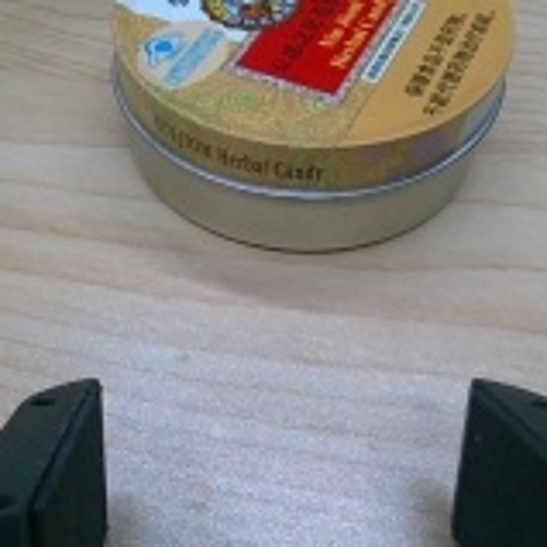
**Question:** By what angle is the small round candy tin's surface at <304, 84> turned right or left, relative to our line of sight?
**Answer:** Right by 6°.

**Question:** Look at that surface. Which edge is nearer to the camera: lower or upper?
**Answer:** The lower edge.

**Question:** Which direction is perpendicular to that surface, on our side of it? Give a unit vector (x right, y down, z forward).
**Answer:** (0.04, -0.62, -0.78)

